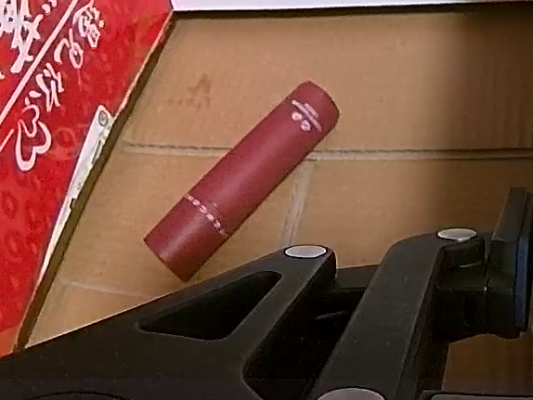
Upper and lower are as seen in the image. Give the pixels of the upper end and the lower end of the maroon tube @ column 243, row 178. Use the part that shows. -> column 327, row 93 and column 162, row 263
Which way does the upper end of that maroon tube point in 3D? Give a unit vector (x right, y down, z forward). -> x=0.65, y=-0.68, z=0.35
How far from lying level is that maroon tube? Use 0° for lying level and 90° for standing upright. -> 3 degrees.
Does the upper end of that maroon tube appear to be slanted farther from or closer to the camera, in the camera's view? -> Farther.
